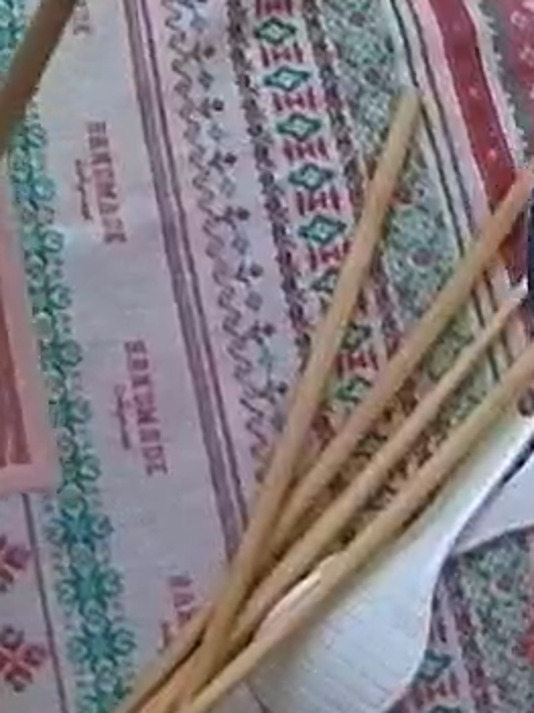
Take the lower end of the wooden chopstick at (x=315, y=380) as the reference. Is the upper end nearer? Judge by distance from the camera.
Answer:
No
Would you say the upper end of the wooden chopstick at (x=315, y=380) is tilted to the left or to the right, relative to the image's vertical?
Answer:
Right
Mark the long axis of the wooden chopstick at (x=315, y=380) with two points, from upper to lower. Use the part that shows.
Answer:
(x=411, y=92) and (x=206, y=661)
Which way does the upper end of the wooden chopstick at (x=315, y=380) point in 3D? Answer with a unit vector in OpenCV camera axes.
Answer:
(0.32, -0.88, 0.36)
